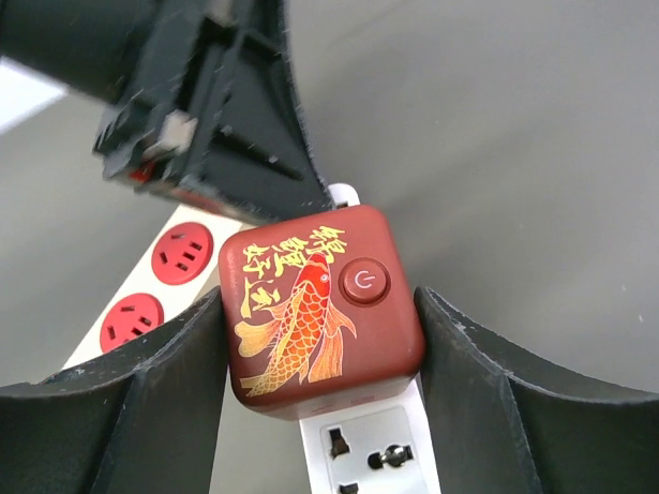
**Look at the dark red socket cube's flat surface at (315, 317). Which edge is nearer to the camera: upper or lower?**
lower

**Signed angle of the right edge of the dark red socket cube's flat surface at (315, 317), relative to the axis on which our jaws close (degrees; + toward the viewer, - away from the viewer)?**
1

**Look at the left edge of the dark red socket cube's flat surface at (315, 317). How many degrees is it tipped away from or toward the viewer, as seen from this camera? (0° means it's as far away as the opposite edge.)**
3° away

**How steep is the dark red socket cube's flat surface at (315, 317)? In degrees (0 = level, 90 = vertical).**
15°

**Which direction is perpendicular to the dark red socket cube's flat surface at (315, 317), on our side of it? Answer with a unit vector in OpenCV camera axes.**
x=-0.02, y=-0.34, z=-0.94

